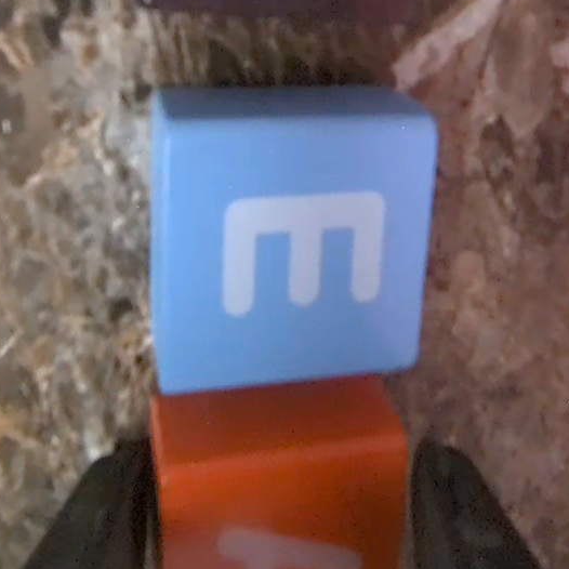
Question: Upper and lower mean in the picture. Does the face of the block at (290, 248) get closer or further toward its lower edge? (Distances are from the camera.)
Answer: further

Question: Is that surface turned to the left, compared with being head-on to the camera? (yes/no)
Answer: no

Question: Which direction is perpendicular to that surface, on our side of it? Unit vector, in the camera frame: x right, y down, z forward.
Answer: x=0.28, y=0.43, z=-0.86

